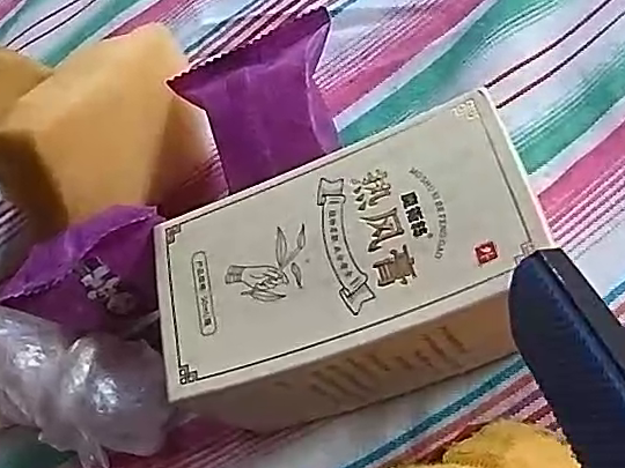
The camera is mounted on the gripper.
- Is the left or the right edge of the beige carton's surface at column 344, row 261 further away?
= the left edge
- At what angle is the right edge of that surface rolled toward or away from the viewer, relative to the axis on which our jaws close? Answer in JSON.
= {"direction": "toward", "degrees": 28}
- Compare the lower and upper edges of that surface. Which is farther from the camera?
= the upper edge
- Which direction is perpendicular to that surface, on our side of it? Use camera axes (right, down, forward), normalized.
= [-0.38, -0.33, -0.86]
